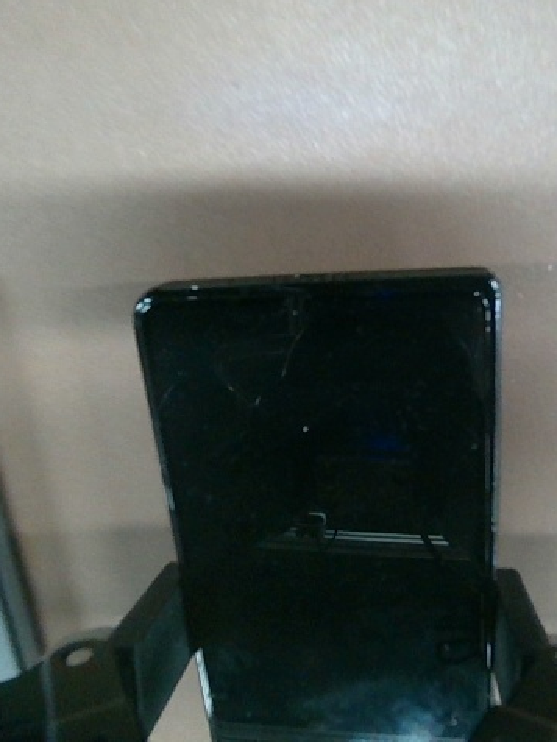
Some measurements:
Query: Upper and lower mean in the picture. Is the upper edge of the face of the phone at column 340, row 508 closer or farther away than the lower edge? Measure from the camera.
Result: Closer
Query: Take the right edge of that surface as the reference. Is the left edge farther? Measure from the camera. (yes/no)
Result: Yes
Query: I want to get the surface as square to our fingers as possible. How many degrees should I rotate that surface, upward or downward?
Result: Turn it up by 10 degrees
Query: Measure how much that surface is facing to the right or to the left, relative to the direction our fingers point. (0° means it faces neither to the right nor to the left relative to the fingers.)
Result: Left by 5 degrees
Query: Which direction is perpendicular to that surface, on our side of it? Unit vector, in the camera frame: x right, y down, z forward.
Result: [-0.24, 0.28, -0.93]
